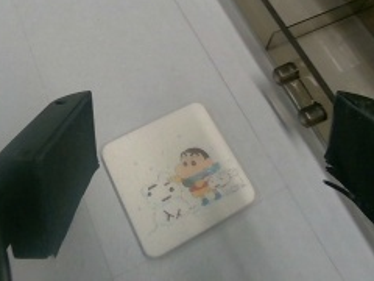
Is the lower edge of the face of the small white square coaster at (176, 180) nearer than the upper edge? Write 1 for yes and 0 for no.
1
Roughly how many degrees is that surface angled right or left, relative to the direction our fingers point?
0°
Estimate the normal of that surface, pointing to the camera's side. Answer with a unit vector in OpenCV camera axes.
x=0.03, y=-0.33, z=-0.94
